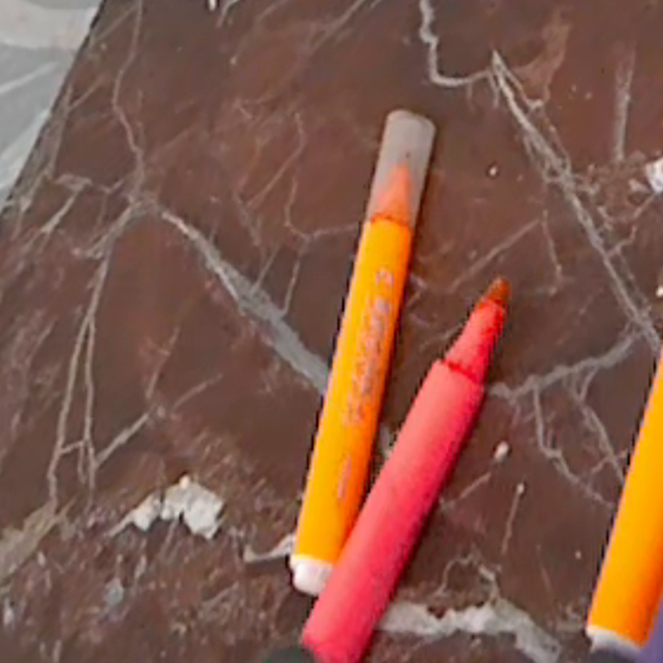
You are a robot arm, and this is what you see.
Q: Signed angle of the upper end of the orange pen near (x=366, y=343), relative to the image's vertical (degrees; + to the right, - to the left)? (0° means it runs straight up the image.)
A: 12
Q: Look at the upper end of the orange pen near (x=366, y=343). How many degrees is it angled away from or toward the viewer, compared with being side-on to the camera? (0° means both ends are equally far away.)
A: 24 deg away
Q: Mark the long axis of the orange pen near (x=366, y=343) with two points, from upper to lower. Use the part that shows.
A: (x=413, y=113) and (x=313, y=592)
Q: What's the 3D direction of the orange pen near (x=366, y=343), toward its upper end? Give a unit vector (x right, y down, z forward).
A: x=0.21, y=-0.89, z=0.41
